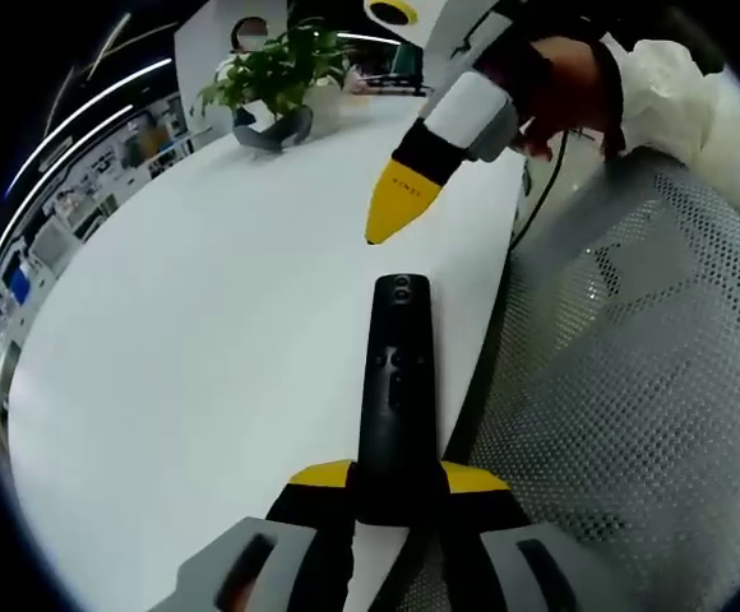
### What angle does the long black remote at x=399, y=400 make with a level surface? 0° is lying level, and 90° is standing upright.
2°

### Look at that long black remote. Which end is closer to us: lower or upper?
the lower end

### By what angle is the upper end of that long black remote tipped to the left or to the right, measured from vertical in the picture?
to the right by 1°

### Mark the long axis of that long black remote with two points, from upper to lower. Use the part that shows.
x=402, y=274 and x=396, y=525

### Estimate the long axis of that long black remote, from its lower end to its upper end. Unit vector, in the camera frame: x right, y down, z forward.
[0.09, -0.79, 0.60]

